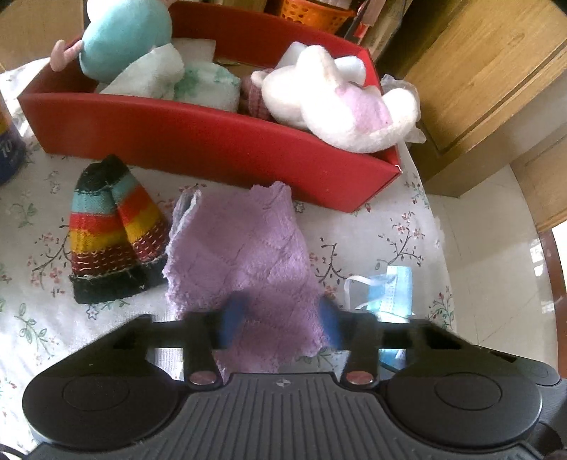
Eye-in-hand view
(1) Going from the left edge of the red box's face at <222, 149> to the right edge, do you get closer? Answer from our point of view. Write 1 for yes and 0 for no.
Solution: 1
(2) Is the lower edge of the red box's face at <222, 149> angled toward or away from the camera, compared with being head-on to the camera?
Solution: Away.
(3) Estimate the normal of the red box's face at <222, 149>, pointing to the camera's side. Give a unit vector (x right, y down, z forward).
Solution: (-0.09, 0.91, -0.41)
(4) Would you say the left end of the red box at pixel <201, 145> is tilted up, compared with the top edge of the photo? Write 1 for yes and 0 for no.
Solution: 1
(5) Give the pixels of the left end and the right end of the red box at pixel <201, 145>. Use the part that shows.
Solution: <11, 127> and <393, 196>
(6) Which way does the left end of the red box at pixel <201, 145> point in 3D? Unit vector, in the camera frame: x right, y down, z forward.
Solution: (-0.95, -0.20, -0.22)
